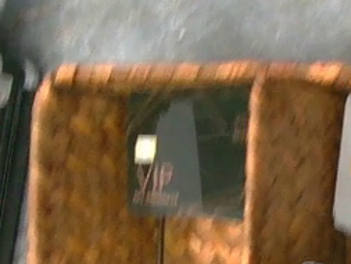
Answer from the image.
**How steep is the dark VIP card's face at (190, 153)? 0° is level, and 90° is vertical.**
2°.

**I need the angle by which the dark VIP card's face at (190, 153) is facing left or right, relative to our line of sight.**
41° left.

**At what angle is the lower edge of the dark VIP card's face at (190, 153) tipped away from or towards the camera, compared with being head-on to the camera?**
3° towards the camera.

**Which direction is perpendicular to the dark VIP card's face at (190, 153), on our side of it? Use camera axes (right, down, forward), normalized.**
(-0.67, -0.06, -0.74)

